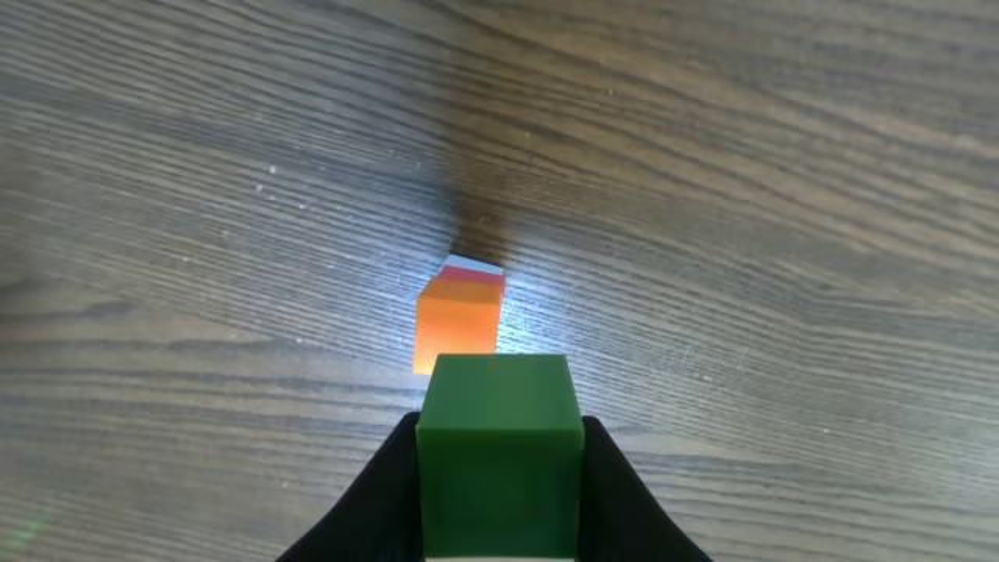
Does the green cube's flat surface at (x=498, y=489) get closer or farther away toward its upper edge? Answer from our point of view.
Closer
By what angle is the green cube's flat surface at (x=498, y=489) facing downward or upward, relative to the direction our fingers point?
Up by 16 degrees
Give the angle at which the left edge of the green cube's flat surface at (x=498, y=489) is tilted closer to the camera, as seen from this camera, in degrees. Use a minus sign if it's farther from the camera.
0
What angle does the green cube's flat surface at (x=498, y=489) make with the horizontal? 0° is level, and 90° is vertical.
3 degrees
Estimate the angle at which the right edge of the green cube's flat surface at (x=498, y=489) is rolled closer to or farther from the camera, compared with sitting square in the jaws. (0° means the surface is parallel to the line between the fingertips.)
Farther by 1 degree
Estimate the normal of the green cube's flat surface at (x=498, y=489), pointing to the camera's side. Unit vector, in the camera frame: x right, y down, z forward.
[0.01, 0.20, -0.98]
